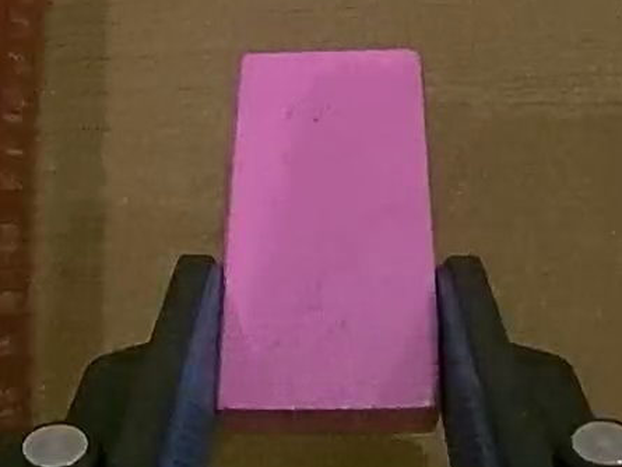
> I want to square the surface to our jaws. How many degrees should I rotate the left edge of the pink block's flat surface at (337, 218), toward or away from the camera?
turn it 3 deg toward the camera
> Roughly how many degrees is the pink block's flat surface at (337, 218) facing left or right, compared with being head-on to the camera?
2 deg left
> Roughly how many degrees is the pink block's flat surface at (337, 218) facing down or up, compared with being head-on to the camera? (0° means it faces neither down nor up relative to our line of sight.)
28 deg up
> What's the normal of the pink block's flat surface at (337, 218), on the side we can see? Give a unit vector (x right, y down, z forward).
x=-0.06, y=-0.45, z=-0.89
